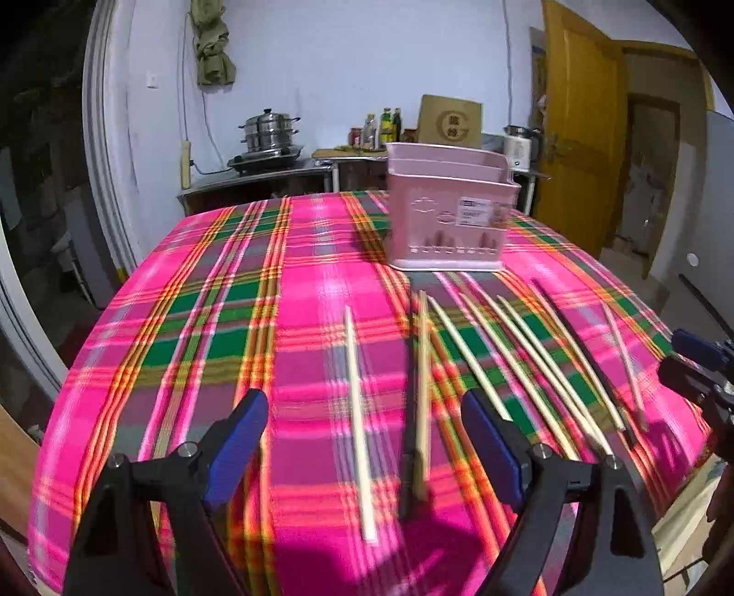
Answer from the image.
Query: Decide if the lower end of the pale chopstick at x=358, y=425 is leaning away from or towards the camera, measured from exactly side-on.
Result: towards
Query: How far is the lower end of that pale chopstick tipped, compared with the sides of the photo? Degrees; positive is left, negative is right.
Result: -5
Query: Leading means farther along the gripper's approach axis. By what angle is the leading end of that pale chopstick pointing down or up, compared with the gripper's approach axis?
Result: up by 22°
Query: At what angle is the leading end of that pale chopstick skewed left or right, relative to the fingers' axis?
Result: left by 5°
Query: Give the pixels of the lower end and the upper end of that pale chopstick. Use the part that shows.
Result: x=370, y=542 and x=347, y=305
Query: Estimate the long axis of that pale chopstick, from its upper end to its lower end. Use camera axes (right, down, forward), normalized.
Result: [0.10, 0.56, -0.82]
